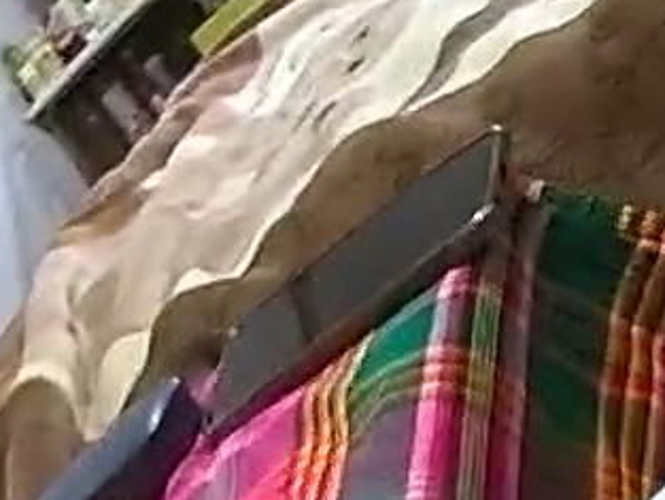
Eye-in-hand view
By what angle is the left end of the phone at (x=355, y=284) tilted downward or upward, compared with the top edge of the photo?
39° down
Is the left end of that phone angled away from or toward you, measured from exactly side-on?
away
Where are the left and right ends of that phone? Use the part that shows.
(x=199, y=418) and (x=519, y=160)
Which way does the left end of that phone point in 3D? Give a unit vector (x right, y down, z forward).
[-0.74, 0.53, 0.41]
